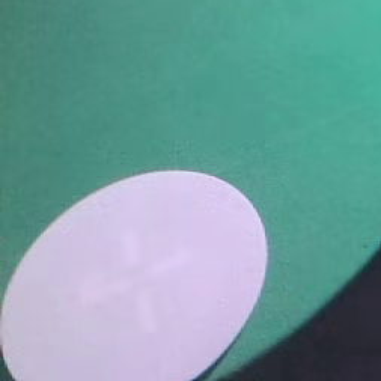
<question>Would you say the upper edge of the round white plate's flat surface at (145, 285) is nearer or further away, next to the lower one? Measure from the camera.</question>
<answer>further away</answer>
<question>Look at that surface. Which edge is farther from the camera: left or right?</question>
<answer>left</answer>
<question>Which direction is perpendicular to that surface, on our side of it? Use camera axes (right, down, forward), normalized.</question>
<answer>(-0.31, -0.54, -0.78)</answer>
